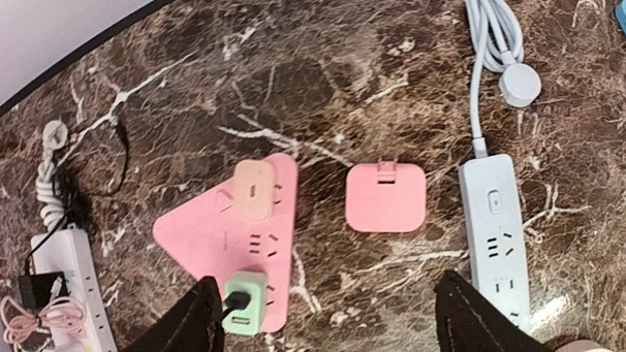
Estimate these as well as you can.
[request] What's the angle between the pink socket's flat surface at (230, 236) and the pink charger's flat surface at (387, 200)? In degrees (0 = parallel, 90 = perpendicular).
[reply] 11 degrees
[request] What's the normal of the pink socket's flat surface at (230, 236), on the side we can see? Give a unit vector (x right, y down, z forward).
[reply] [0.04, -0.07, -1.00]
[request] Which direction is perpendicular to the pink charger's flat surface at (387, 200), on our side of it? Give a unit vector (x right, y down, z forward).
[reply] [-0.15, -0.07, -0.99]
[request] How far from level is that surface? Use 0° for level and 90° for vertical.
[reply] 0 degrees
